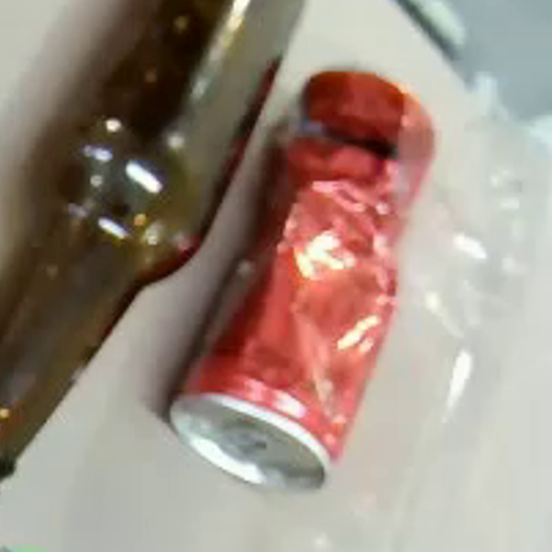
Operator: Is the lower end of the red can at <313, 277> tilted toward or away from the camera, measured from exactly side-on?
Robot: Toward the camera
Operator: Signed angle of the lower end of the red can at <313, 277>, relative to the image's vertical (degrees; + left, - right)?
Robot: 18
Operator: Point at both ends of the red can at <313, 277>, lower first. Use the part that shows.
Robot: <237, 476> and <371, 73>
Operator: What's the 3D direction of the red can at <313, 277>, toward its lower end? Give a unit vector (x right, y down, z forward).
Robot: [-0.32, 0.83, -0.46]
